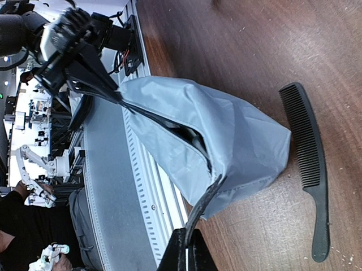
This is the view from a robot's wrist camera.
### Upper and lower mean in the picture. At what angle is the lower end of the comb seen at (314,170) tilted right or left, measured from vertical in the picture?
11° right.

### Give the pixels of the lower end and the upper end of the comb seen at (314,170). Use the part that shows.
(323,261) and (288,84)

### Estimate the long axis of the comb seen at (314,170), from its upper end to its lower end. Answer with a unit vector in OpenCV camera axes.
[0.15, 0.95, -0.26]

